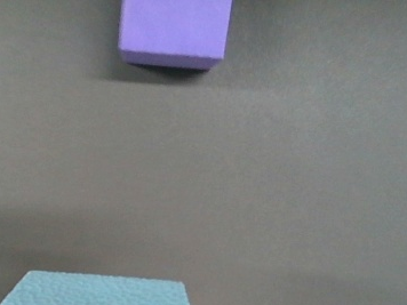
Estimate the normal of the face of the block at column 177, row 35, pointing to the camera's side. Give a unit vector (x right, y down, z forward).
(0.06, 0.11, -0.99)
